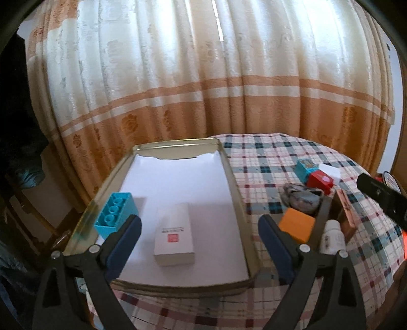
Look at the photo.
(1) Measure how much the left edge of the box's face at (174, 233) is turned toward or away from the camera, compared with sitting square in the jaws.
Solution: away from the camera by 3°
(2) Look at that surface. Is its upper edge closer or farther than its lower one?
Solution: farther
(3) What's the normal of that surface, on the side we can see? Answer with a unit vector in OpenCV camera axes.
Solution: [-0.03, -0.89, -0.46]
